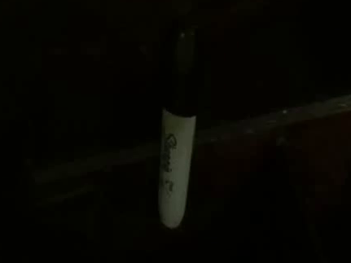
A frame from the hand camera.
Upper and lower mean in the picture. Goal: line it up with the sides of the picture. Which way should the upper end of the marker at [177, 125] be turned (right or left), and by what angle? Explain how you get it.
Ends: upper [183, 26]; lower [172, 228]
Result: Turn it left by 3 deg.
